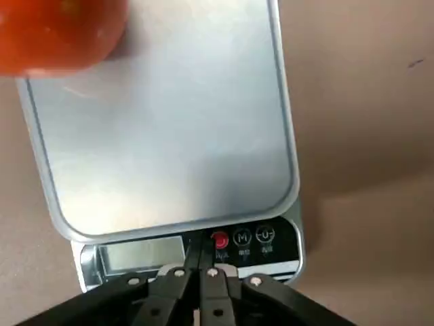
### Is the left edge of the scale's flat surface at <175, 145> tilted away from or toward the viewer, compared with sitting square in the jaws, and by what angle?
0 deg

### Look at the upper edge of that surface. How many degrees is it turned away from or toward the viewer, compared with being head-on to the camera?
toward by 2 deg

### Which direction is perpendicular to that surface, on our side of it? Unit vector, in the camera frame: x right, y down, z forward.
x=-0.02, y=0.10, z=-0.99

